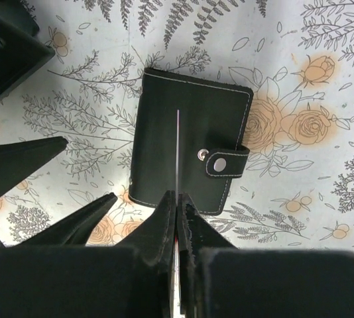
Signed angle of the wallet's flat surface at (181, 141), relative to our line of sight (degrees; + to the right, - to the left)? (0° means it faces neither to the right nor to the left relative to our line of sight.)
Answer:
-5
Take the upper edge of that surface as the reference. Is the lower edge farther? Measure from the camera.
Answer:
yes
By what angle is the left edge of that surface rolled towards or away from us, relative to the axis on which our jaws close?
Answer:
away by 5°
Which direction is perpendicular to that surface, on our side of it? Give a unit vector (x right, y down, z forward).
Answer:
x=-0.10, y=0.38, z=-0.92
